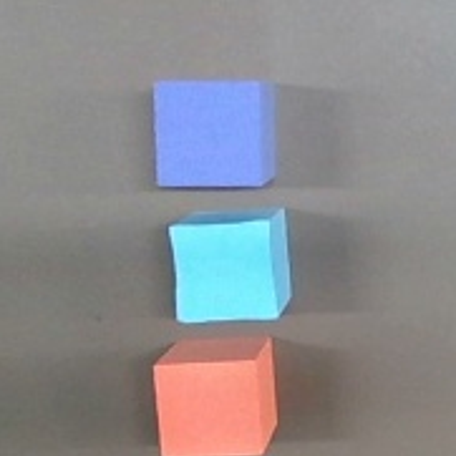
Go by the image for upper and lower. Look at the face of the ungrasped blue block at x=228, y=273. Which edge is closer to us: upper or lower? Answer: Upper
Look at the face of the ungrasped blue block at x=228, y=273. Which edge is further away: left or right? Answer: Left
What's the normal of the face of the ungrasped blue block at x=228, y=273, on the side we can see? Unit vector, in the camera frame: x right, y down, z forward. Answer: [-0.22, 0.17, -0.96]
